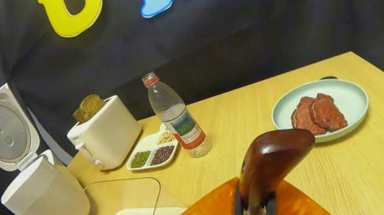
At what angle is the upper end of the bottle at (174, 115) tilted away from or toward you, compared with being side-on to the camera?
15° toward
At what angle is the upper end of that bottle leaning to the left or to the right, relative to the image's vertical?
34° left
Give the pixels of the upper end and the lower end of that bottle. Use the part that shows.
(147, 73) and (203, 155)
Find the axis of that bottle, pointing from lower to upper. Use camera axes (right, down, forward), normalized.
[-0.48, -0.84, -0.26]
